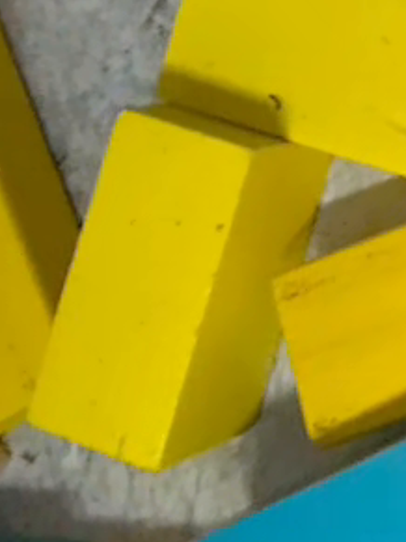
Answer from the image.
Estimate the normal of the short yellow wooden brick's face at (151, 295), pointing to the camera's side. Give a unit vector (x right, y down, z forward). (-0.55, 0.11, -0.83)
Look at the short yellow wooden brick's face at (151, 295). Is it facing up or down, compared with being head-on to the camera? down
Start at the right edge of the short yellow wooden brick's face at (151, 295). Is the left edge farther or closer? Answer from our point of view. farther
